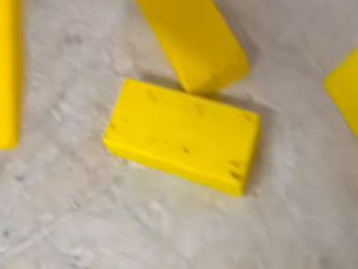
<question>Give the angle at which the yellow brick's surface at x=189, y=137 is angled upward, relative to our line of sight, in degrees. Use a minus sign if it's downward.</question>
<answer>21</answer>
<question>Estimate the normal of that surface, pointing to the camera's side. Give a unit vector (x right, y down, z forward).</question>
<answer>(-0.12, -0.36, -0.92)</answer>
